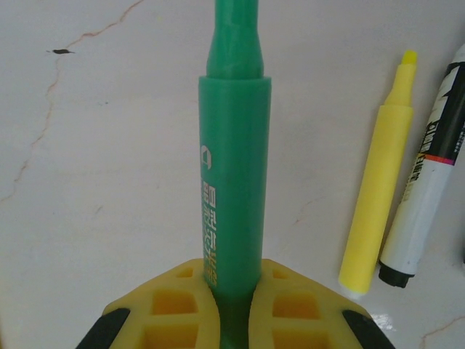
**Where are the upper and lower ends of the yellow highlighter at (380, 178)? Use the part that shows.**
(411, 51) and (350, 295)

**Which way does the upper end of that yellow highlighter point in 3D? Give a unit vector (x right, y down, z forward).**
x=0.18, y=-0.98, z=-0.12

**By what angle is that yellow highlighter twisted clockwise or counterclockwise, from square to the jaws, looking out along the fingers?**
11 degrees clockwise

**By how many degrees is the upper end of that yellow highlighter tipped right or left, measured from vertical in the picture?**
14 degrees right

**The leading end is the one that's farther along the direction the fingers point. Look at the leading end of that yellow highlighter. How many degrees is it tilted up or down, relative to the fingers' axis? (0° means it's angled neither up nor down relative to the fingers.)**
70 degrees up

